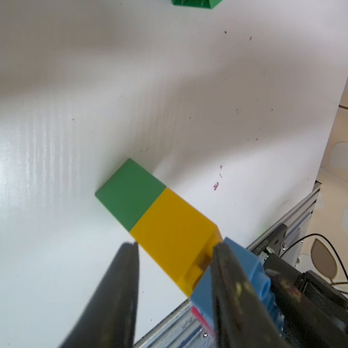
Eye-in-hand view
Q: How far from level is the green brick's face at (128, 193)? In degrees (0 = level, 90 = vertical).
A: 88 degrees.
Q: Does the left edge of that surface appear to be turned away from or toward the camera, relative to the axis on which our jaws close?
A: Away from the camera.
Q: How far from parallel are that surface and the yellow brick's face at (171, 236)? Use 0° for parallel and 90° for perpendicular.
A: 4 degrees.
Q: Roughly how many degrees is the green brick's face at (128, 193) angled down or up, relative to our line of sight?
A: 31 degrees up.
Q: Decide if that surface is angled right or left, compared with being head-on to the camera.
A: Left.
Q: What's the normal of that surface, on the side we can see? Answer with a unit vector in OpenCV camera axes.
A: [-0.31, -0.50, -0.81]
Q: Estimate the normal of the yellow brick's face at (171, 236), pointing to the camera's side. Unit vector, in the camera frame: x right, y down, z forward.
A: [-0.26, -0.46, -0.85]
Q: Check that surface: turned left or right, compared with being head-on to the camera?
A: Left.
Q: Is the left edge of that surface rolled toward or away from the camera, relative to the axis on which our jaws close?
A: Away from the camera.
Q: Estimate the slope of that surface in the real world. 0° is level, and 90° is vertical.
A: 84 degrees.
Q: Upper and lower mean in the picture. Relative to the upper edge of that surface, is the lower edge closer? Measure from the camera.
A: Yes.
